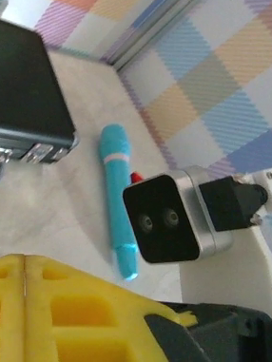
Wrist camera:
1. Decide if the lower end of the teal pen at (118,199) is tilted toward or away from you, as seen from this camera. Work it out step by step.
Ends: lower (124,279); upper (112,124)
Axis, upper to lower (right, down, forward): [0.08, 0.85, -0.51]
Result: Toward
